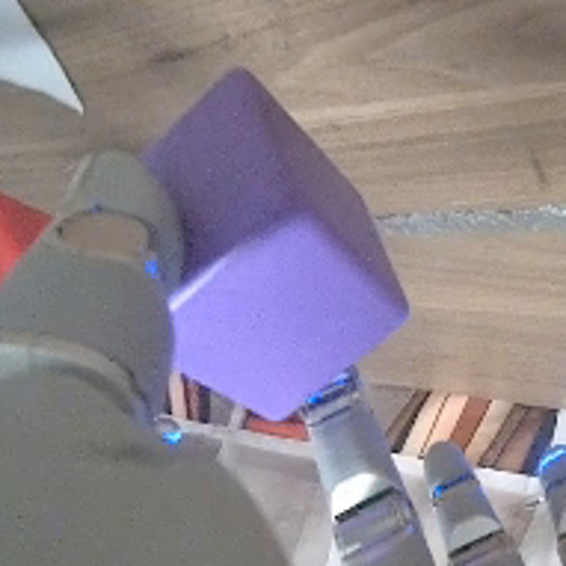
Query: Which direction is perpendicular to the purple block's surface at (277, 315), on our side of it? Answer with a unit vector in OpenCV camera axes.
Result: [0.13, 0.63, -0.77]
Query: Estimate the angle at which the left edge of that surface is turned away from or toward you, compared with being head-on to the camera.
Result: 9° toward
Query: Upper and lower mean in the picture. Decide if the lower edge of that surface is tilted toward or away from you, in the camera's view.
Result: away
